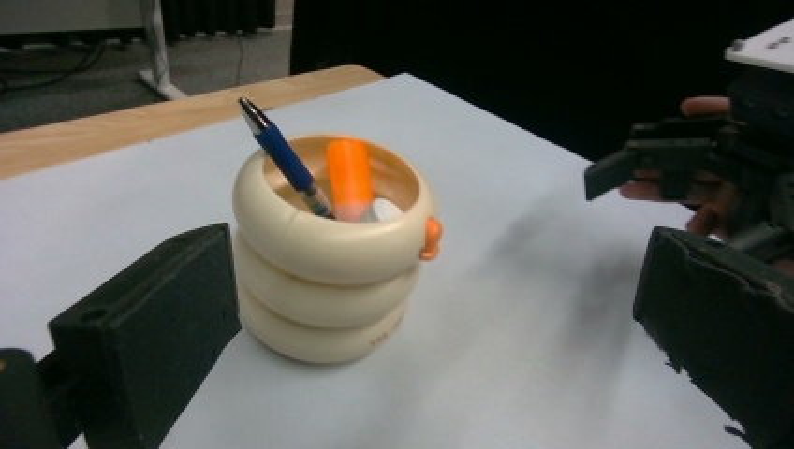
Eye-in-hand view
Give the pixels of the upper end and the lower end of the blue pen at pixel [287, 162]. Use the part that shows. [240, 98] and [330, 220]
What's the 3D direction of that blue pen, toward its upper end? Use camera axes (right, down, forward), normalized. [-0.38, -0.65, -0.65]
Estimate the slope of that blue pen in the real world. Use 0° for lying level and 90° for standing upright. 54 degrees.
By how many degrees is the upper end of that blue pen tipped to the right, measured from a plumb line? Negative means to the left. -36
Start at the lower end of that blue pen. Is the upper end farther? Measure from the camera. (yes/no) No.
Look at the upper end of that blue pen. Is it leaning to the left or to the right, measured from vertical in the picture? Left.
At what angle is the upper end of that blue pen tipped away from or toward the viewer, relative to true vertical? 0 degrees.
